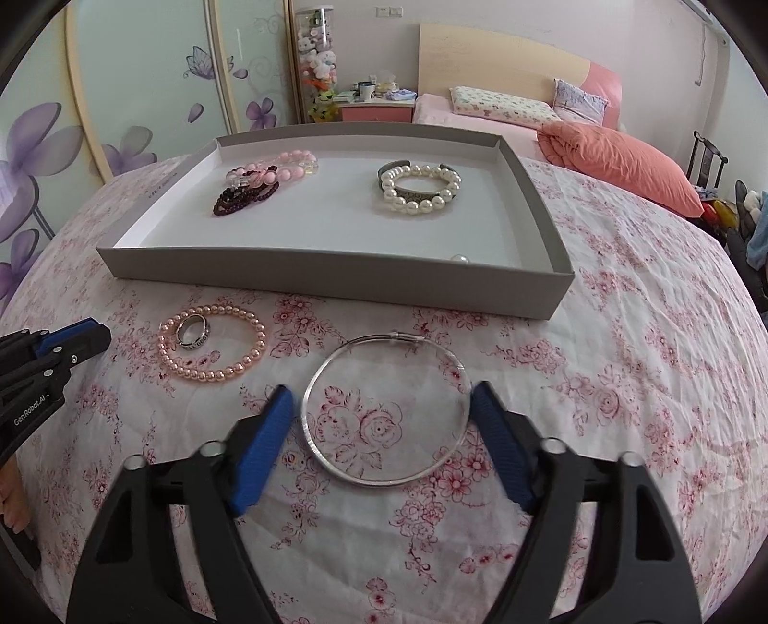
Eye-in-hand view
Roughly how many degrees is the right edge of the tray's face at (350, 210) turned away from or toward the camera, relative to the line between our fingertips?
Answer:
toward by 1 deg
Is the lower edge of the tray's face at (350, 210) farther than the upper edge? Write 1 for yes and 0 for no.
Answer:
0
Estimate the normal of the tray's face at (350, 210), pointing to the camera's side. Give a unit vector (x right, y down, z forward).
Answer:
[-0.02, -0.59, -0.81]
